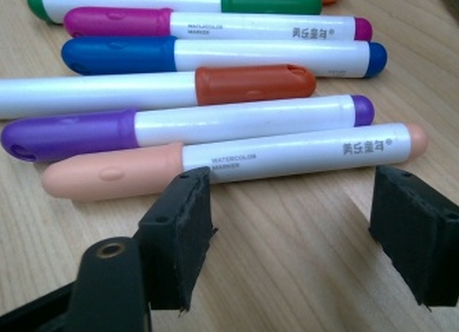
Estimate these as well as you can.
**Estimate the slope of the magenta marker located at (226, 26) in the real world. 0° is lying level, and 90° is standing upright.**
1°

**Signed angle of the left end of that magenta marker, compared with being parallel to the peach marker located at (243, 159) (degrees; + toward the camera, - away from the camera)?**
-3

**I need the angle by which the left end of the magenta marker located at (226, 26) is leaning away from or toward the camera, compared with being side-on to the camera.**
4° away

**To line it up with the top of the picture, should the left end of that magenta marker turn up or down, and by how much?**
turn it 1° down

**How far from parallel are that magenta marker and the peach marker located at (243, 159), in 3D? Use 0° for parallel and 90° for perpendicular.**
6°

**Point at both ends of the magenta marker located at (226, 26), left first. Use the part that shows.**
(63, 24) and (370, 29)

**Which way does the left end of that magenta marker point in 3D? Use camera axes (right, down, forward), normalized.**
[-1.00, 0.01, 0.06]

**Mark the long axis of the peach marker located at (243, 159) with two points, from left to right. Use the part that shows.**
(42, 182) and (427, 138)

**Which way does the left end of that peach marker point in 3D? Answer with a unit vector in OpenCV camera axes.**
[-0.99, 0.12, 0.05]

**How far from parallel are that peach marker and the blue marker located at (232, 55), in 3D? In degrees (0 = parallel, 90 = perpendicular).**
7°

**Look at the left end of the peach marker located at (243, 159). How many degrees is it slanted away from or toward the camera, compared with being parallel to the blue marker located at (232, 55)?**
1° toward

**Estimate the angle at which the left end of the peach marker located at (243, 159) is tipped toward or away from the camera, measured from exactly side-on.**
0°

